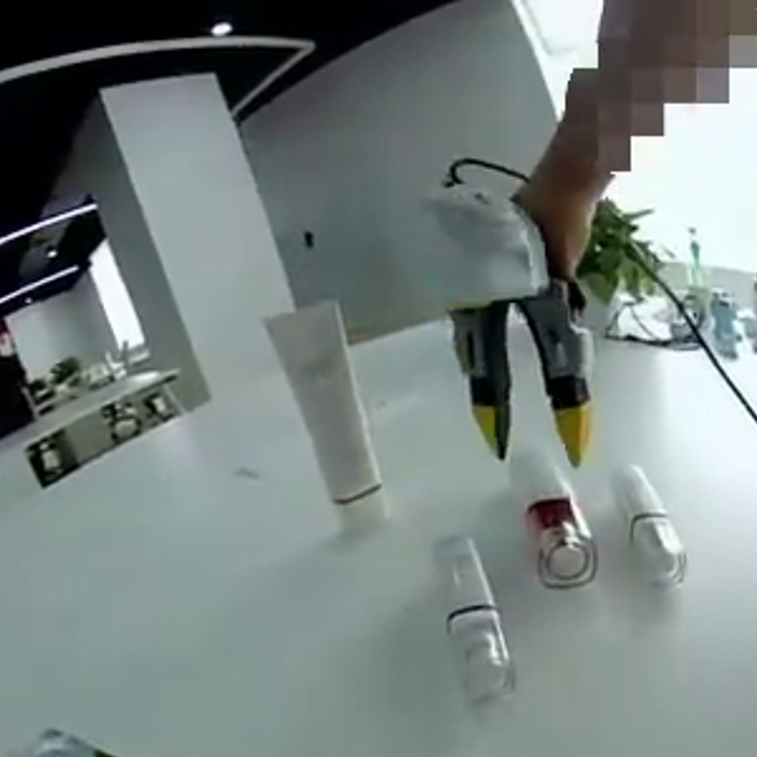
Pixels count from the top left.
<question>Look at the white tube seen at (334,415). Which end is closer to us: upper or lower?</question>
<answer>Upper.</answer>
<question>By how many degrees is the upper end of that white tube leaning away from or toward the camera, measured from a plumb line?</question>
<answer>Away by 4°.</answer>
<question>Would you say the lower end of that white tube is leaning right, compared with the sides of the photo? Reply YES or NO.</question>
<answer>YES</answer>
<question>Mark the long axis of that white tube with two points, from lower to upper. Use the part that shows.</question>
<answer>(367,524) and (300,308)</answer>
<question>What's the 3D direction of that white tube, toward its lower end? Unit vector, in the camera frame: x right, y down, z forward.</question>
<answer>[0.25, 0.96, 0.14]</answer>
